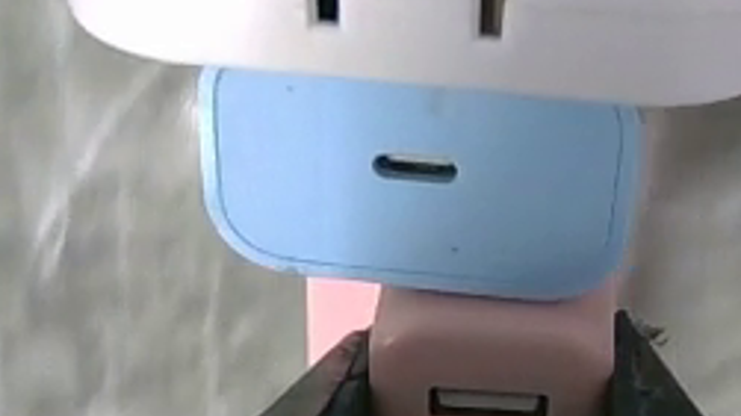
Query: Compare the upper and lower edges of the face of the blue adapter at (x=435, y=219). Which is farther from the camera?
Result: the lower edge
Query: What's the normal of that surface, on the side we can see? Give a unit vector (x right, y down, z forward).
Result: [-0.15, 0.52, -0.84]
